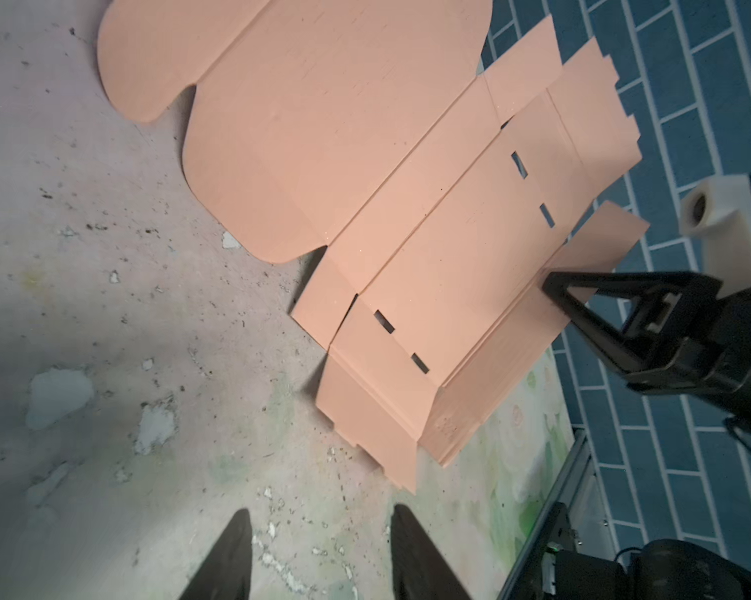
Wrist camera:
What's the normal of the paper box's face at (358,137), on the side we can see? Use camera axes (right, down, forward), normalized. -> [0.55, 0.21, -0.81]
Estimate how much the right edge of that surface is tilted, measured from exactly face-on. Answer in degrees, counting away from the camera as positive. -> 31
